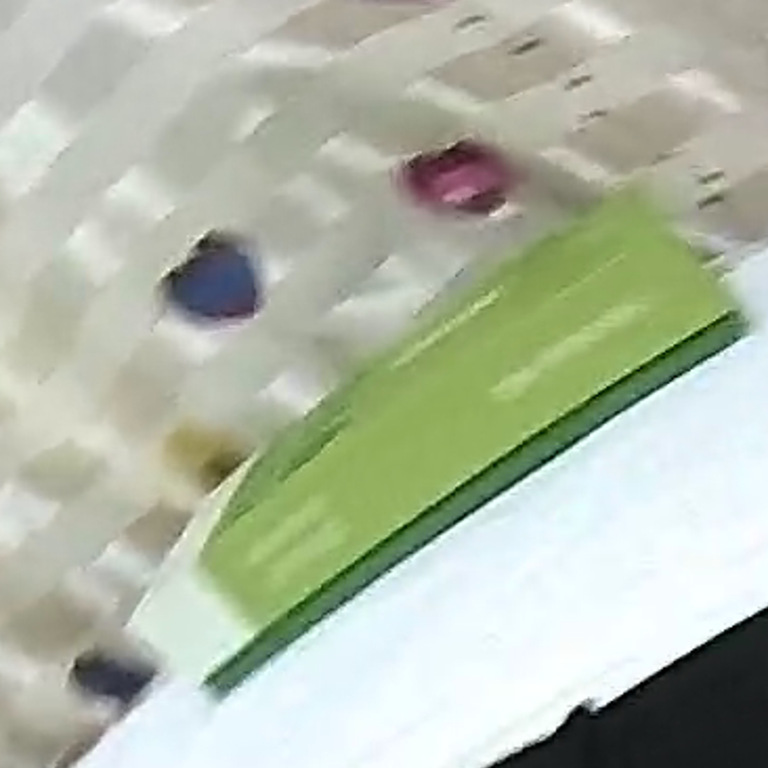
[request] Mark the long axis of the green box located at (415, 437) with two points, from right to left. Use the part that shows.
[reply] (699, 240) and (149, 661)
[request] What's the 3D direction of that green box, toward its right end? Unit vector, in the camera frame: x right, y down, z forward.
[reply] [0.76, -0.64, -0.15]
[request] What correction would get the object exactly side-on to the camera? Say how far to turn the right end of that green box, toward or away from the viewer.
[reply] turn it away from the viewer by 10 degrees
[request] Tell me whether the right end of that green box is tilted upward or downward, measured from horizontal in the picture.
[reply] up
